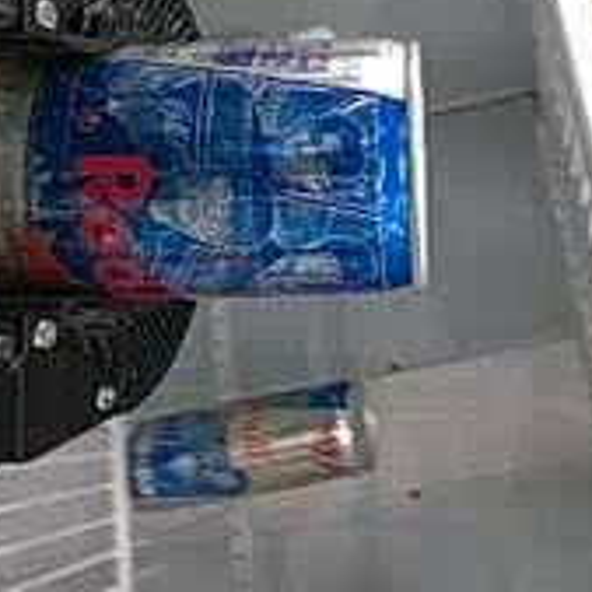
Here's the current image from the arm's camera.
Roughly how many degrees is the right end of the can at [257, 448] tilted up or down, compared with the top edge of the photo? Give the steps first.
Ends: right [374, 428]; left [130, 469]
Result: 9 degrees up
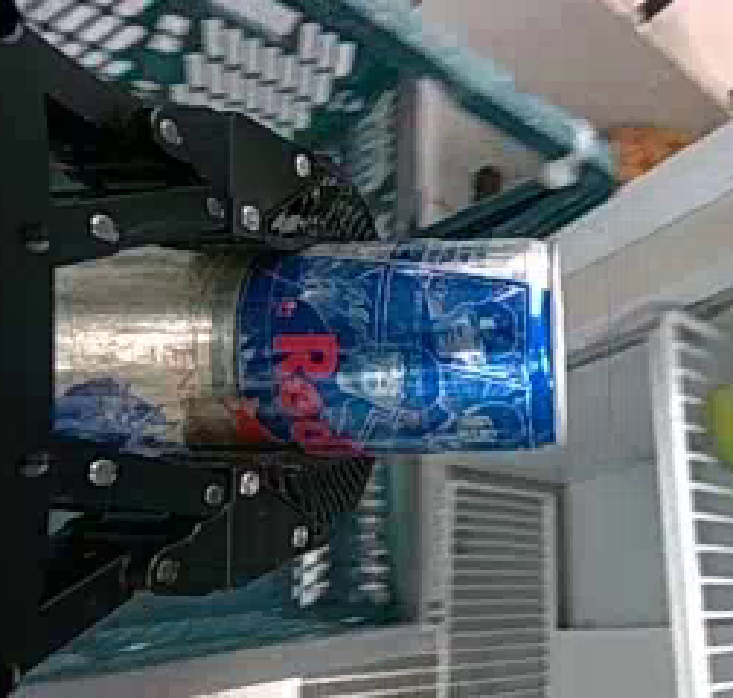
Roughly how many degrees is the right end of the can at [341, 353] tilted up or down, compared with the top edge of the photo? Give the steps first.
Ends: right [562, 350]; left [56, 358]
Result: 1 degree up
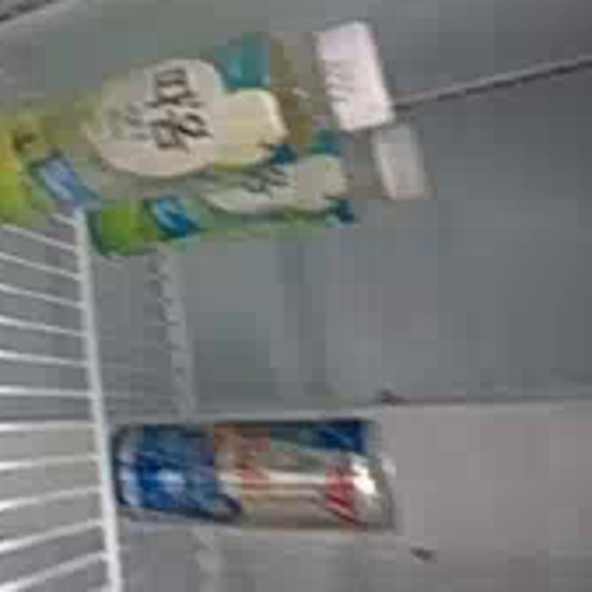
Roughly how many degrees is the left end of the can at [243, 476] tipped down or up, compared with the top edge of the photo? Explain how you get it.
Ends: left [115, 472]; right [387, 480]
Result: 1 degree up
